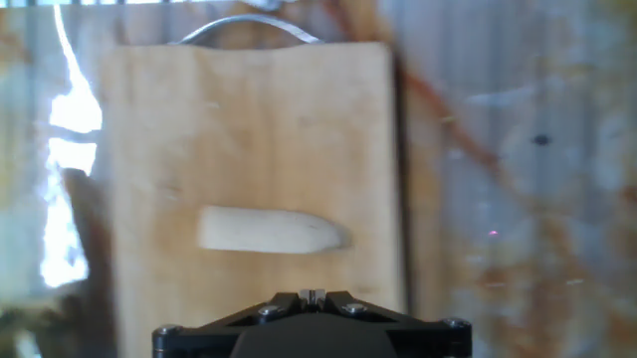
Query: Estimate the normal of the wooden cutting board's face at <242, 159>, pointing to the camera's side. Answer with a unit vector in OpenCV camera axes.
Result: x=-0.04, y=0.03, z=-1.00
